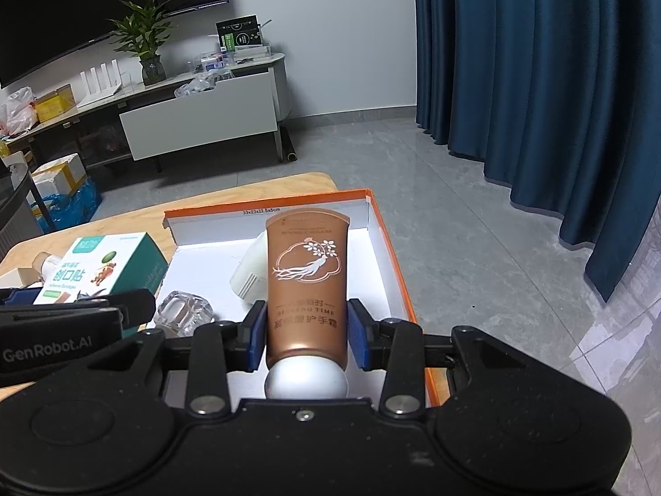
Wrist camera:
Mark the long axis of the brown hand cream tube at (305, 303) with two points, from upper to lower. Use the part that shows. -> (303, 208) and (308, 398)
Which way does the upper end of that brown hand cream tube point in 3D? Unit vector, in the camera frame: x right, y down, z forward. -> [-0.07, -0.70, 0.71]
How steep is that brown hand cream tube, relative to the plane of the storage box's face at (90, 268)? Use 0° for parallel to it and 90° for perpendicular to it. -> 1 degree.
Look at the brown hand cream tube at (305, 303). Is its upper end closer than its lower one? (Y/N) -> N
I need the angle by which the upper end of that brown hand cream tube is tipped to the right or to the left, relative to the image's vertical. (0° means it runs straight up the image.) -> 1 degree to the left.
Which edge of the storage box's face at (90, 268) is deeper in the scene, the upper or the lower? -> The upper edge.
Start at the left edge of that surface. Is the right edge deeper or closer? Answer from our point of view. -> Closer.
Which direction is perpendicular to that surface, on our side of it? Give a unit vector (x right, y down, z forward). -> [-0.14, -0.71, -0.69]
